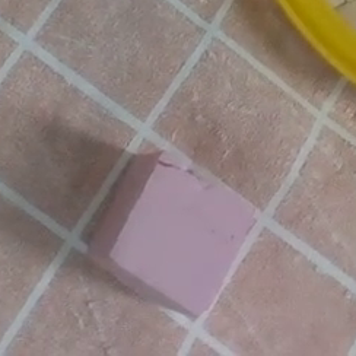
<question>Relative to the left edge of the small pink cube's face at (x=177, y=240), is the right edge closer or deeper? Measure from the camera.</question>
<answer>Deeper</answer>
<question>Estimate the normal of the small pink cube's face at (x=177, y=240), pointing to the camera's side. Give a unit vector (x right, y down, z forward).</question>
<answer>[0.29, -0.05, -0.96]</answer>
